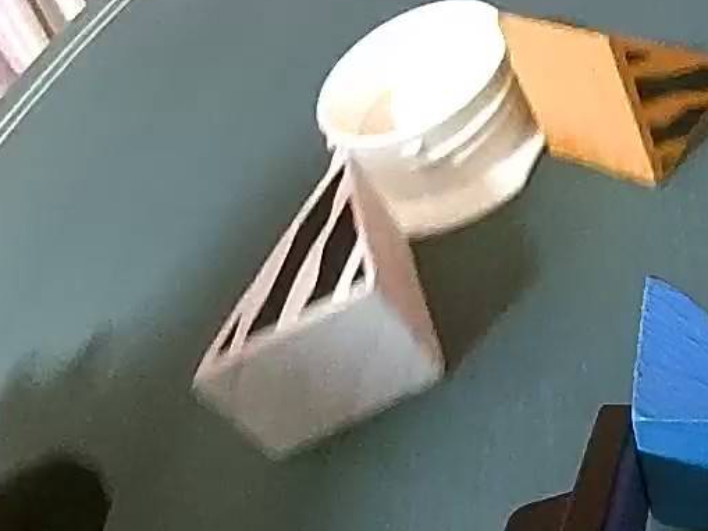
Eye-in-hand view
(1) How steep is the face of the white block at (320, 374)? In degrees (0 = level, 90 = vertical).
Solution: 90 degrees
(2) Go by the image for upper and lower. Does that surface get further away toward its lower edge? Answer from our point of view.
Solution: Yep
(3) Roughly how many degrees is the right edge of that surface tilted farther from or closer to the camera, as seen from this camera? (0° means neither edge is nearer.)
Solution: Farther by 11 degrees
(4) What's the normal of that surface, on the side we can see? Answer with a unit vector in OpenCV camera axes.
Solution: x=0.14, y=0.66, z=-0.74
